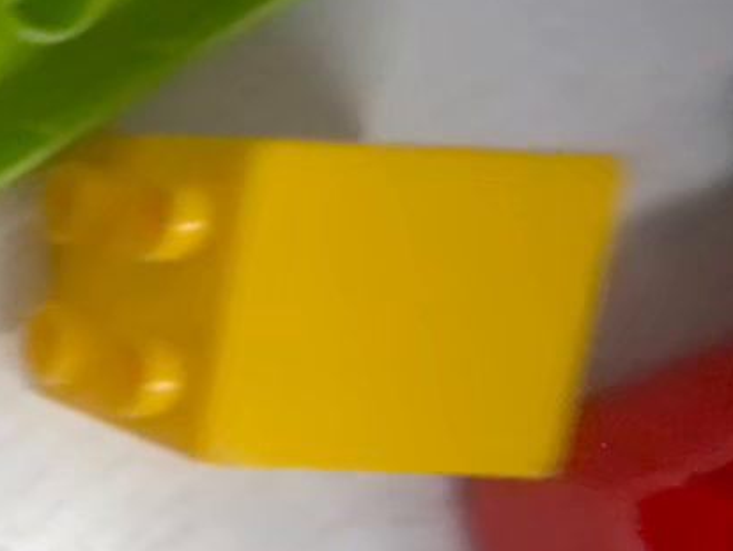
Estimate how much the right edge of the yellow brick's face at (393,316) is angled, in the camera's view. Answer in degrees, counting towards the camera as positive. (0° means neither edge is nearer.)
-41
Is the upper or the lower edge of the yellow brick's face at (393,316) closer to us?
Upper.
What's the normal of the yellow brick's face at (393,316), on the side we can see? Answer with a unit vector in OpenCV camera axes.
x=0.63, y=0.15, z=-0.76
